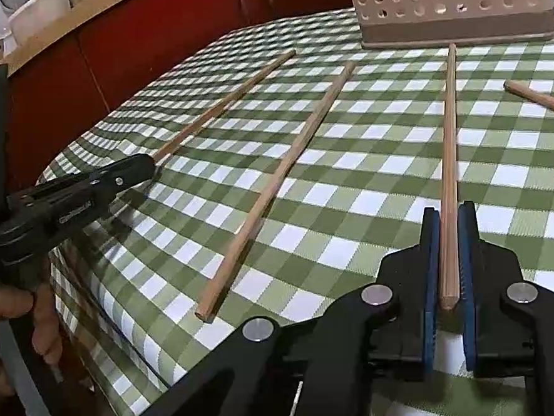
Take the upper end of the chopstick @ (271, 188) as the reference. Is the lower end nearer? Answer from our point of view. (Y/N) Y
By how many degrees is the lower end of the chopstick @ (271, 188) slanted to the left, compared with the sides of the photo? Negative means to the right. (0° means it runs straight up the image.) 31
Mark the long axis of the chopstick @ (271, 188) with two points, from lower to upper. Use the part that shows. (200, 319) and (354, 62)
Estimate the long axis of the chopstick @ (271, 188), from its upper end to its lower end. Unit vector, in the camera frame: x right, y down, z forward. (-0.41, 0.70, -0.58)
